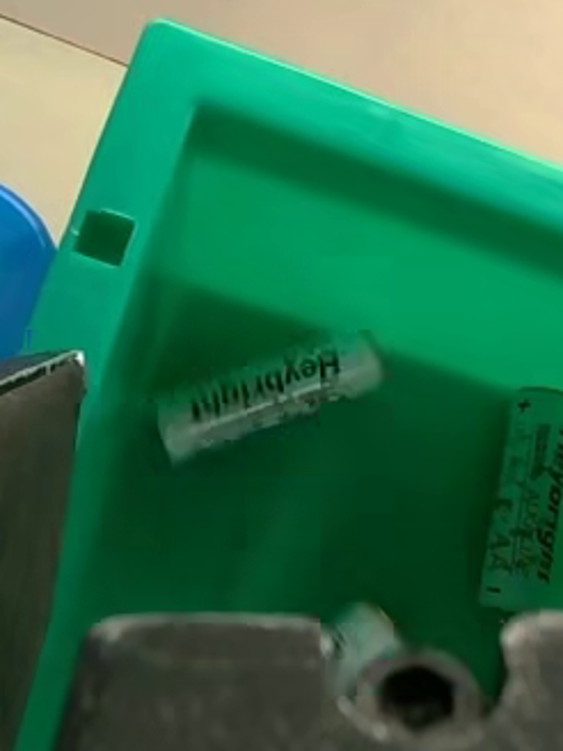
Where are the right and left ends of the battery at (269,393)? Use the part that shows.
(377,353) and (160,433)
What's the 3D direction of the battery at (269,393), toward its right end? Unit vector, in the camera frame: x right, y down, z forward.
(0.92, -0.33, 0.20)
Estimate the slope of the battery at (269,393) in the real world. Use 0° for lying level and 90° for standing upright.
4 deg
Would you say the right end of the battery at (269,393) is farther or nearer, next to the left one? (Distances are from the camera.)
farther
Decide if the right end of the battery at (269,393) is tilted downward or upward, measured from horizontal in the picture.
up
